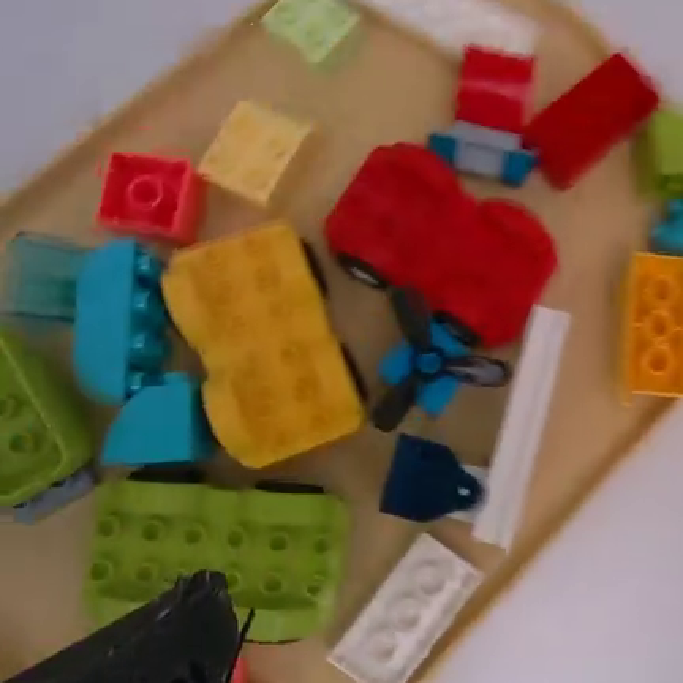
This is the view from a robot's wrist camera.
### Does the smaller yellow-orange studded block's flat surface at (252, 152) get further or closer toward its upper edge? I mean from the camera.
further

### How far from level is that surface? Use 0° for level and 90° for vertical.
10 degrees

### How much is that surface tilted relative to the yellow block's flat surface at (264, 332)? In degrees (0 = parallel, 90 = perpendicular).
11 degrees

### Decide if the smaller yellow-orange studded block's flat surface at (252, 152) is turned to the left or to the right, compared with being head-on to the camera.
to the left

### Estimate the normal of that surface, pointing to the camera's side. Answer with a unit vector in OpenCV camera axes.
[-0.11, -0.37, -0.92]

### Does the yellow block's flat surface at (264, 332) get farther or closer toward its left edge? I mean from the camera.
farther

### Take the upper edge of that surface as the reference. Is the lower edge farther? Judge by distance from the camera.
no

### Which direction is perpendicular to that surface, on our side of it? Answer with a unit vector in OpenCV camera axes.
[-0.09, -0.18, -0.98]

